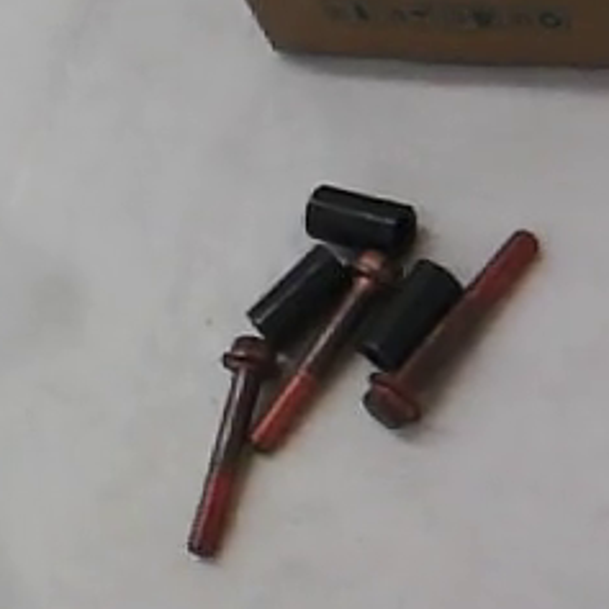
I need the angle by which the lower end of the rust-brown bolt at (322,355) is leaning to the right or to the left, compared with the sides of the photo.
Left by 33 degrees.

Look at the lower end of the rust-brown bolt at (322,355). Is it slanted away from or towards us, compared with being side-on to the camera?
Towards.

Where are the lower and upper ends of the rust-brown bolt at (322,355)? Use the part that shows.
(259,451) and (387,256)

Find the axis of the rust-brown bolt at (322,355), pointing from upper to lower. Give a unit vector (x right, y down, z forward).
[-0.54, 0.81, -0.21]

